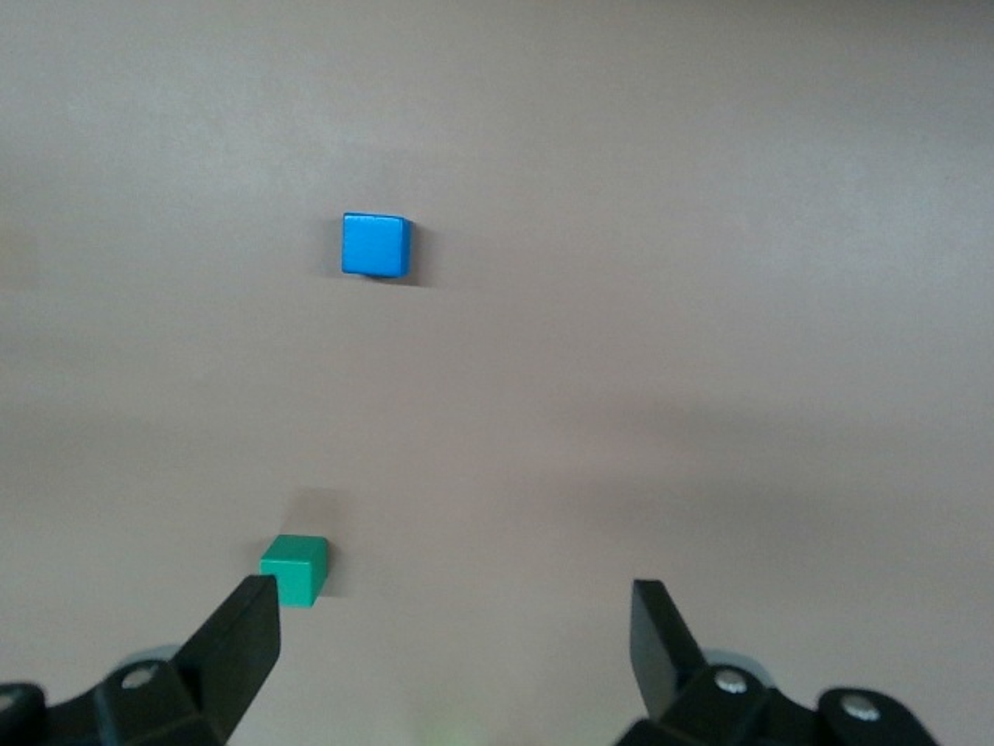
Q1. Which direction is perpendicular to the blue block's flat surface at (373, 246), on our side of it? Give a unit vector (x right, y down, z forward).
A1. x=0.03, y=0.18, z=-0.98

